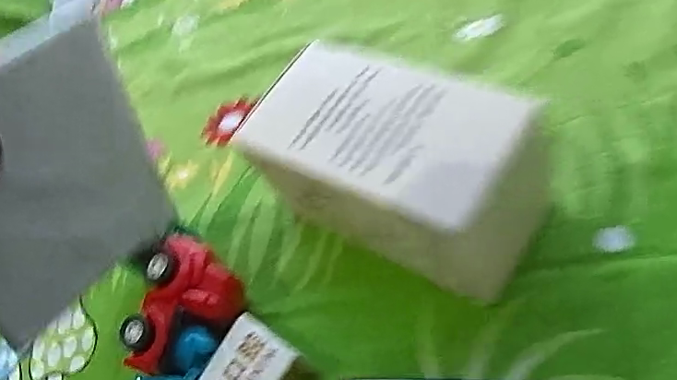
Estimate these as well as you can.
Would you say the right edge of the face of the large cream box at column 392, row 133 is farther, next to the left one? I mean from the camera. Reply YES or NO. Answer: NO
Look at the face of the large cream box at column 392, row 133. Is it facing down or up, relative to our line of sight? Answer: up
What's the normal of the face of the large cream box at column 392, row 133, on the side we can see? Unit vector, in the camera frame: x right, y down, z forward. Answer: x=-0.41, y=-0.52, z=-0.75
